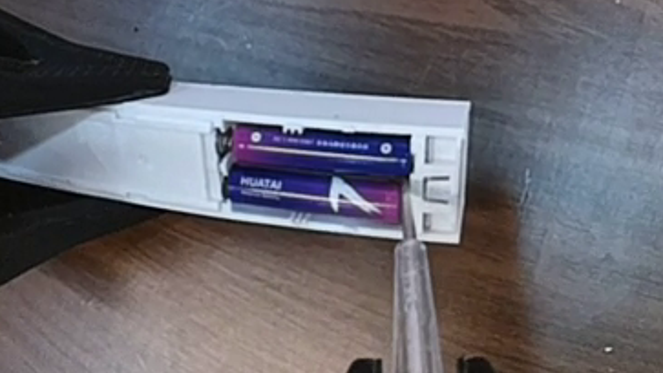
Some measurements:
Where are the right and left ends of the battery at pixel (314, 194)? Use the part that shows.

(402, 203) and (226, 183)

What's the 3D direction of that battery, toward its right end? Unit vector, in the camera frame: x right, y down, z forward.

(0.97, 0.10, -0.21)

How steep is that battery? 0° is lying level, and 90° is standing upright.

7 degrees

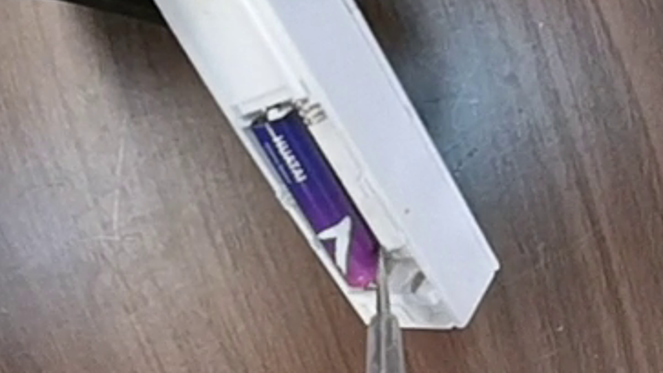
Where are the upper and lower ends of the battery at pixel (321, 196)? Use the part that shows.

(267, 108) and (376, 283)

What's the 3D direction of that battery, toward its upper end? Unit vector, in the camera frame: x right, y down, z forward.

(-0.49, -0.81, -0.32)

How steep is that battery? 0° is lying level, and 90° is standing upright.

6 degrees

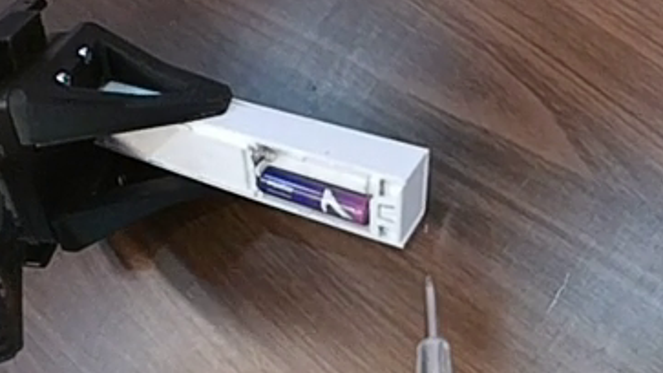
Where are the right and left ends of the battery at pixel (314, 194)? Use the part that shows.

(371, 213) and (257, 175)

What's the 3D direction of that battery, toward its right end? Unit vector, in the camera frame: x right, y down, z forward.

(0.88, 0.28, -0.38)

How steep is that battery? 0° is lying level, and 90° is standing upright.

0 degrees

